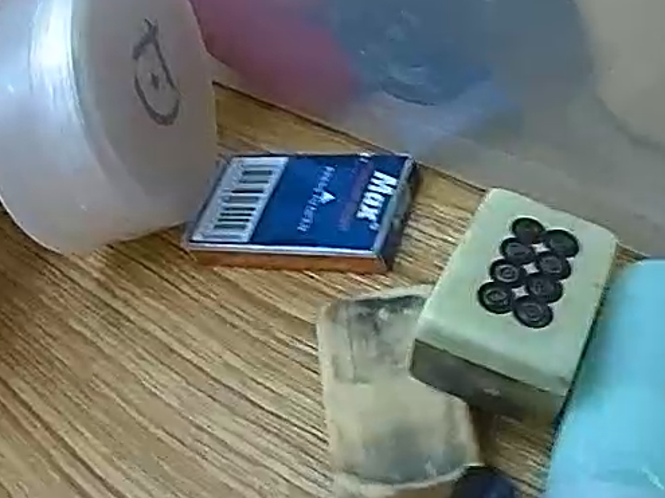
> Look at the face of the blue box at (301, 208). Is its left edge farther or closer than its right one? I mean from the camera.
farther
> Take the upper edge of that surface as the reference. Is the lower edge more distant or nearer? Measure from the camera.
nearer
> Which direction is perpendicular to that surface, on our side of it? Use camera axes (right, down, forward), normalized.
[-0.32, -0.62, -0.72]
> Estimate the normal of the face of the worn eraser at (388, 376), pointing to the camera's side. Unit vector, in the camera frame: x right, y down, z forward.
[-0.38, -0.59, -0.71]
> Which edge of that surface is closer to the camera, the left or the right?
the right edge
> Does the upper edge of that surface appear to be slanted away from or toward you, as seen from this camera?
away from me
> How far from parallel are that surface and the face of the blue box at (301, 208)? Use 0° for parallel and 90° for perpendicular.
4 degrees
